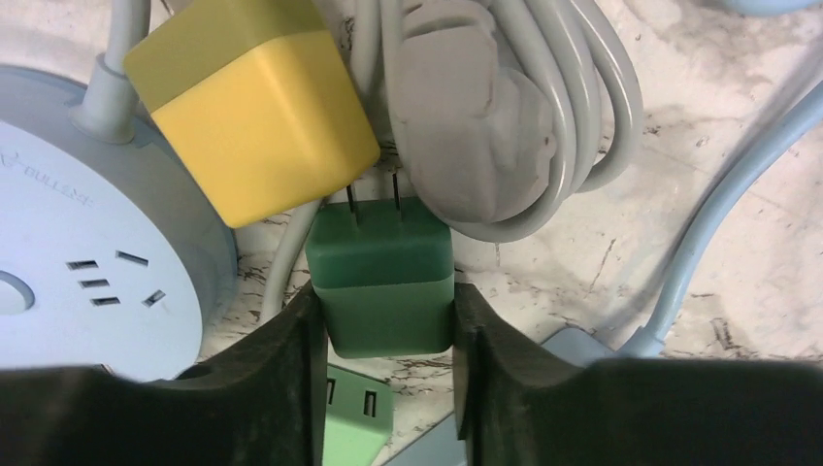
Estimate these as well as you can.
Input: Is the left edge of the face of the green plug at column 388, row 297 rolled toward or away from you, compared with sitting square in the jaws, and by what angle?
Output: Toward by 1 deg.
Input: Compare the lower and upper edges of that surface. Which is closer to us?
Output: Upper.
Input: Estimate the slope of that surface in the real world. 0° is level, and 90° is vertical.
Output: 2 deg.
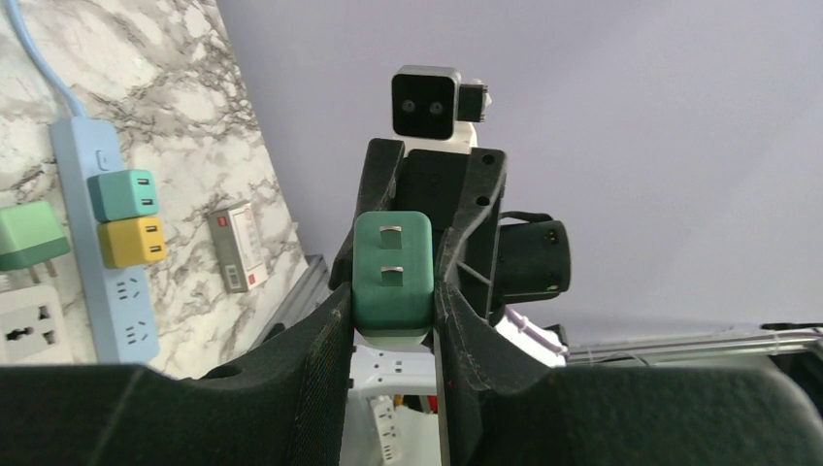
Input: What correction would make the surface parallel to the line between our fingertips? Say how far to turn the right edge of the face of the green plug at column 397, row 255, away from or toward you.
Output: 0 deg.
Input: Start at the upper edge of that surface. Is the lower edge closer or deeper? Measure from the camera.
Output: Closer.
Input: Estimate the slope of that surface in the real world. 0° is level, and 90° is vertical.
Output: 76 deg.
